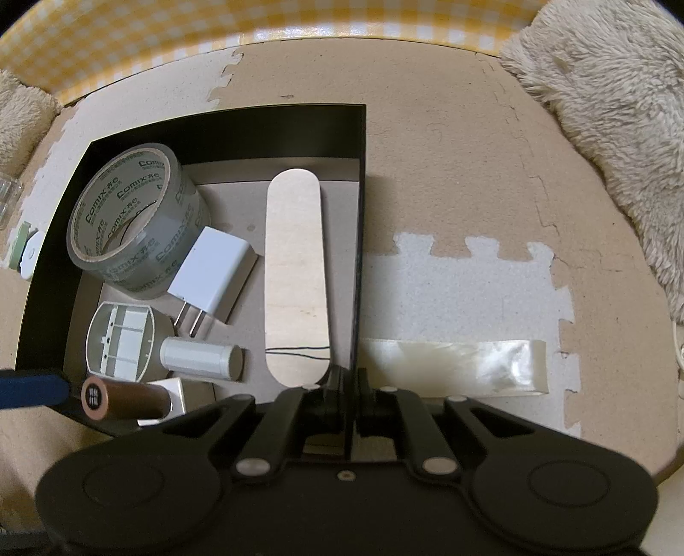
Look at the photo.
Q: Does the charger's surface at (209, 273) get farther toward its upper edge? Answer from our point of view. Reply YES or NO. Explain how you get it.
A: Normal (right, down, forward): x=-0.02, y=-0.36, z=-0.93
Result: YES
